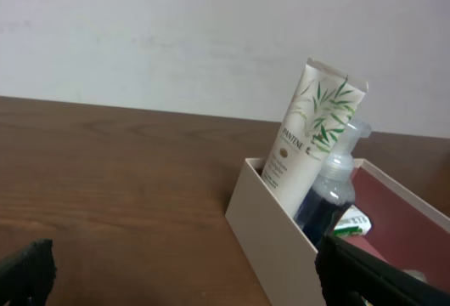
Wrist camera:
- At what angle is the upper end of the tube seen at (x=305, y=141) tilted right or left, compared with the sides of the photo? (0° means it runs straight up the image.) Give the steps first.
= Ends: upper (x=340, y=66); lower (x=273, y=208)
Result: 25° right
